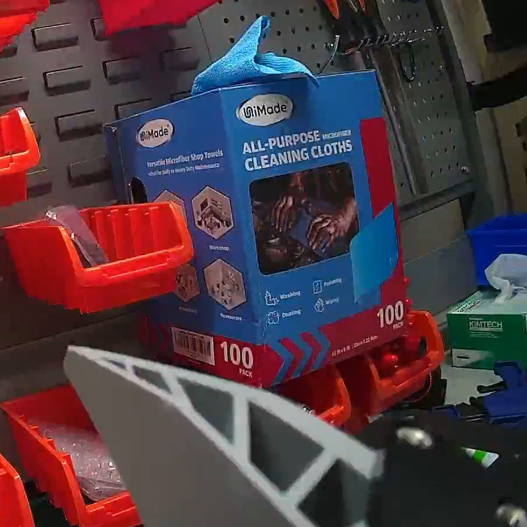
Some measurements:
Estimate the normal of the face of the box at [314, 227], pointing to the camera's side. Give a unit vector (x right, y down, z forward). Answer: (0.67, 0.07, -0.74)
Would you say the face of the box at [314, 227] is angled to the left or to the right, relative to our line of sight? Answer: Right.
